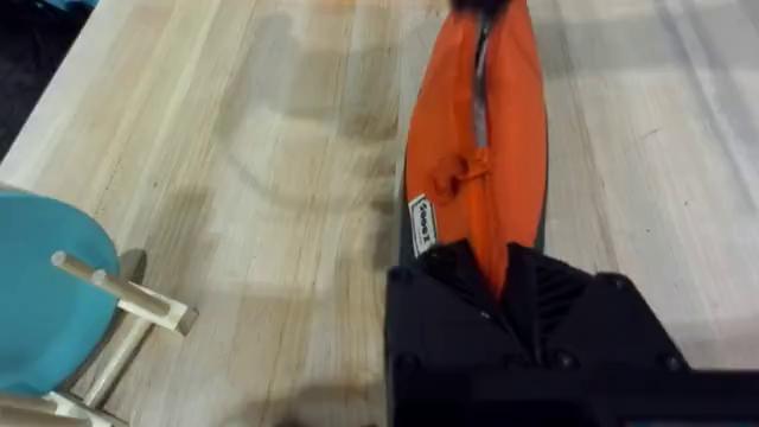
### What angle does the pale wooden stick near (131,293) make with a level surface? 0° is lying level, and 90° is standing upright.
87°

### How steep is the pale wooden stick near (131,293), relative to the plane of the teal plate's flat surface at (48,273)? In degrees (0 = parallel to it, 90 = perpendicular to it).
9°

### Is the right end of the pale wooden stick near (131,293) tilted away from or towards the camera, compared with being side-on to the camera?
away

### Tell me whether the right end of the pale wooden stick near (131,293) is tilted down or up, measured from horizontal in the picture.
down

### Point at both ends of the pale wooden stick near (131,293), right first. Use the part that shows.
(168,312) and (92,274)

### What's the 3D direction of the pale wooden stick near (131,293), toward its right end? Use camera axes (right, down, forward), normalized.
x=0.09, y=0.46, z=0.88

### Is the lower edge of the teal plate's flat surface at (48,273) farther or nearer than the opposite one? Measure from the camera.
farther

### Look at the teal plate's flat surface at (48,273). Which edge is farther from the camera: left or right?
right

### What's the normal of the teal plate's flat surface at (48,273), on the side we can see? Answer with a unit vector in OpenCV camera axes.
x=0.85, y=0.29, z=-0.43

